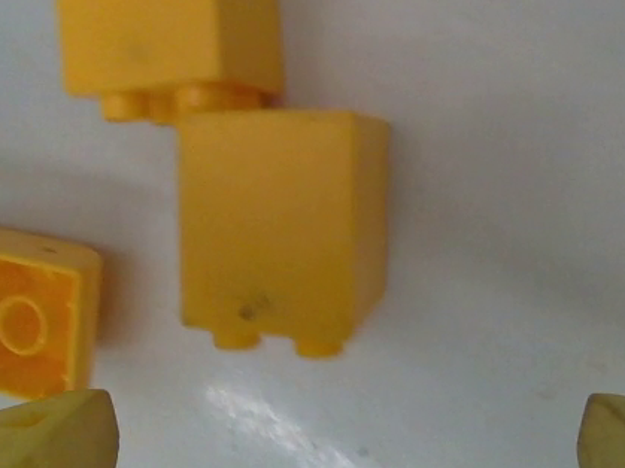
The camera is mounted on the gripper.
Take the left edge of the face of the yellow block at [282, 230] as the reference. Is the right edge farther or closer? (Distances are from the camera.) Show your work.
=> Normal (right, down, forward): (-0.29, 0.14, -0.95)
Result: closer
